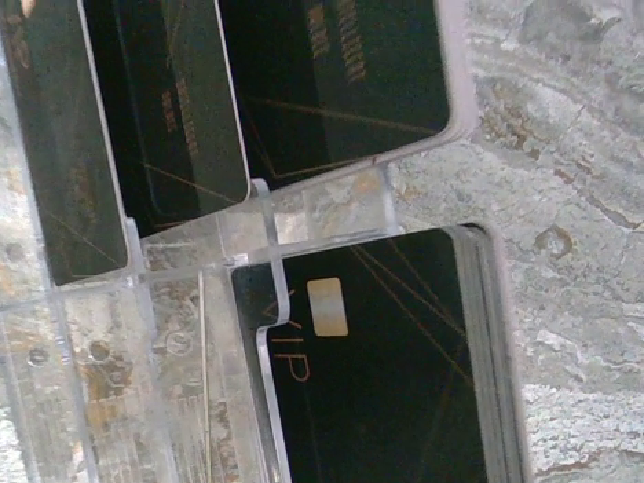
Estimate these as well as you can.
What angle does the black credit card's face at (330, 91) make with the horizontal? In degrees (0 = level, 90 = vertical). 59 degrees
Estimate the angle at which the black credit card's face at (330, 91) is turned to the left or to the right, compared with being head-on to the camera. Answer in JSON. {"direction": "left", "degrees": 40}
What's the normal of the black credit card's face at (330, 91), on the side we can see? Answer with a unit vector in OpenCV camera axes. x=-0.65, y=0.15, z=-0.74
